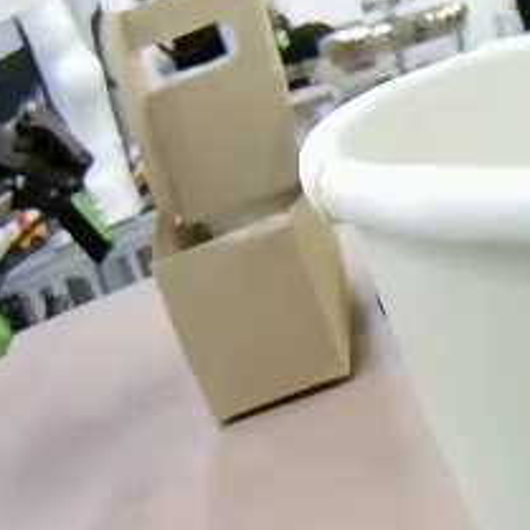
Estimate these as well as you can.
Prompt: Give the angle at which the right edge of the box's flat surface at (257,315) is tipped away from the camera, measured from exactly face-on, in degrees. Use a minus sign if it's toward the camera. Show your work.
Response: Normal (right, down, forward): (-0.08, 0.30, -0.95)
Result: -5

